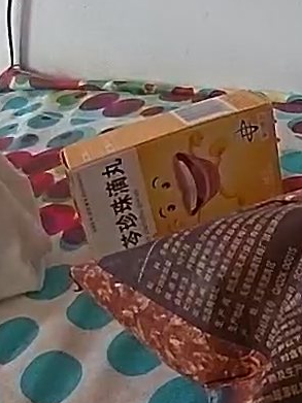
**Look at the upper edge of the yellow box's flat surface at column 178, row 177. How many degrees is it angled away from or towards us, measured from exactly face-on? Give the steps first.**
Normal (right, down, forward): x=0.25, y=0.32, z=-0.91
Result: 18 deg towards us.

